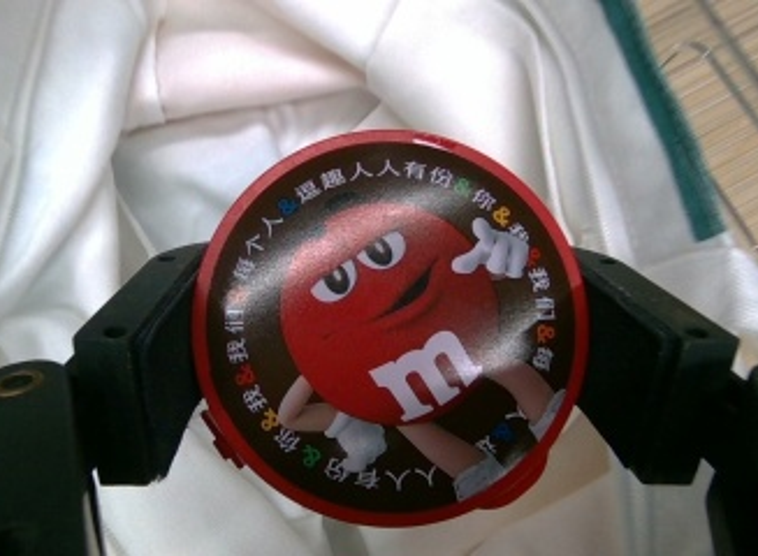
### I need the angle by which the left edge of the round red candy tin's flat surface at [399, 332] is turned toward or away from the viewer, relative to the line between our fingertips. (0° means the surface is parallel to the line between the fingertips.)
0°.

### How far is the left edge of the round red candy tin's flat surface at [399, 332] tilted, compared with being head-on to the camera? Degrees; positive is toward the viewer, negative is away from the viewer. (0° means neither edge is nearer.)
6

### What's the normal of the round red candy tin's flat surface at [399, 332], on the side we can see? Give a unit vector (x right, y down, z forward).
x=0.06, y=-0.06, z=-1.00

